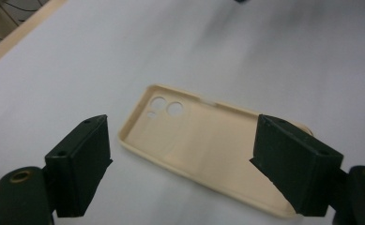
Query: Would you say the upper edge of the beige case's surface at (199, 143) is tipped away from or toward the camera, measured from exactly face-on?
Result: Away
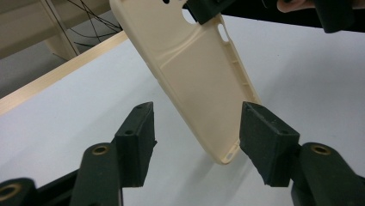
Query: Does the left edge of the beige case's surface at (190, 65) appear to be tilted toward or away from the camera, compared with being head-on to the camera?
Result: Toward
